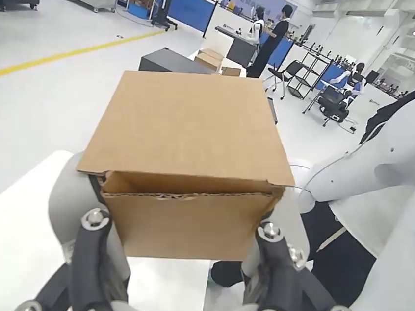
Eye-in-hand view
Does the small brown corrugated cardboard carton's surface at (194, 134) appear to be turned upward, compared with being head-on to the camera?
Yes

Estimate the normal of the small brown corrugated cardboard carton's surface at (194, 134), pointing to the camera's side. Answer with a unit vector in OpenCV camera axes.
(0.12, -0.68, -0.73)

